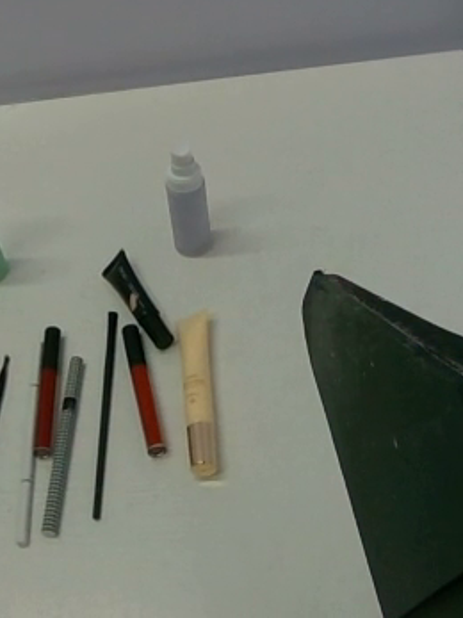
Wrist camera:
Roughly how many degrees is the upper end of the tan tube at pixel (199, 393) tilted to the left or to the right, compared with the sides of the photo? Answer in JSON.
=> {"direction": "left", "degrees": 4}
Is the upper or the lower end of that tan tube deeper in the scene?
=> the upper end
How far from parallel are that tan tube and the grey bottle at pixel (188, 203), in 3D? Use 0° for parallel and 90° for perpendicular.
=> 88 deg
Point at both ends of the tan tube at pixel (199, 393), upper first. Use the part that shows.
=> (193, 312) and (205, 480)
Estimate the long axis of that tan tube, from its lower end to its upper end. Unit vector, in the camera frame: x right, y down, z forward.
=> x=-0.09, y=-0.78, z=0.63
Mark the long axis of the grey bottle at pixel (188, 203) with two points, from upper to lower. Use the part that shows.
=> (181, 150) and (194, 256)
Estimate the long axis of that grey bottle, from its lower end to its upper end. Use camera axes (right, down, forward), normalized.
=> x=-0.05, y=-0.65, z=-0.76
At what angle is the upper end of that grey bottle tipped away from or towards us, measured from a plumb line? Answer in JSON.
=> {"direction": "away", "degrees": 2}
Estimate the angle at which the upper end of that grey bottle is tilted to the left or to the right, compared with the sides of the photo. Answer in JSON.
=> {"direction": "left", "degrees": 7}
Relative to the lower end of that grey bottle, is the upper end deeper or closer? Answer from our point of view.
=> closer
